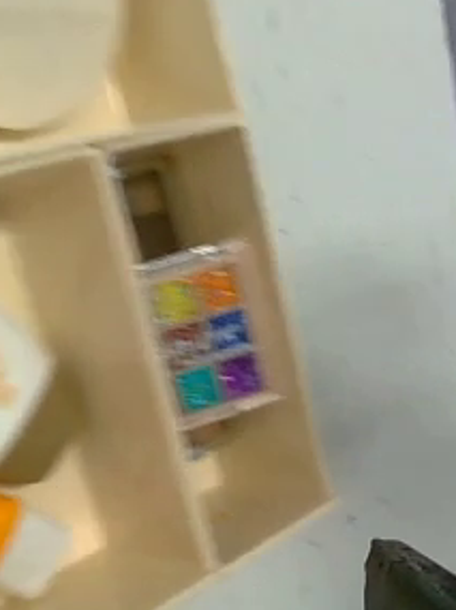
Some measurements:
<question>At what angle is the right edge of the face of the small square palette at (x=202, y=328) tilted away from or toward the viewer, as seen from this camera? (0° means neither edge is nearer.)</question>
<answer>Away from the viewer by 20 deg.</answer>
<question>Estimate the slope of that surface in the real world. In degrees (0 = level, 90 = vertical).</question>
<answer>22 deg.</answer>
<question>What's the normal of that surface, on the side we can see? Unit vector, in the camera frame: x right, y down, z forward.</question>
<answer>(0.37, -0.04, -0.93)</answer>
